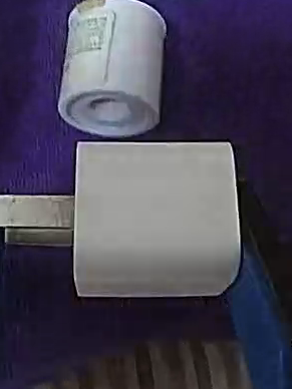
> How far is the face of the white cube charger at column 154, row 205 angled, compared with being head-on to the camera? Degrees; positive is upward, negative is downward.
18
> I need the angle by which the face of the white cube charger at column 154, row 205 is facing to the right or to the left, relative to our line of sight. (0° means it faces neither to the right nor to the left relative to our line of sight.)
right by 4 deg
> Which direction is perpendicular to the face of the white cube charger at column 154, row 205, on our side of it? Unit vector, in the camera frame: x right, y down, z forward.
(0.06, -0.32, -0.95)
